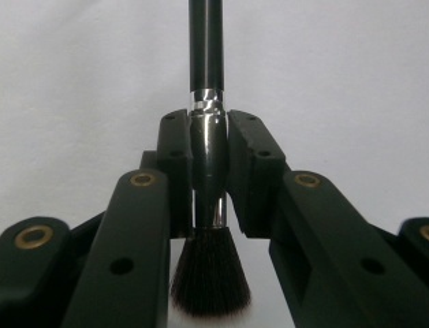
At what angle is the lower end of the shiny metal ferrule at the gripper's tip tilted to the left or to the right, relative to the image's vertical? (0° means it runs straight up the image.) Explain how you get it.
Ends: lower (211, 227); upper (208, 89)
Result: to the right by 1 degree
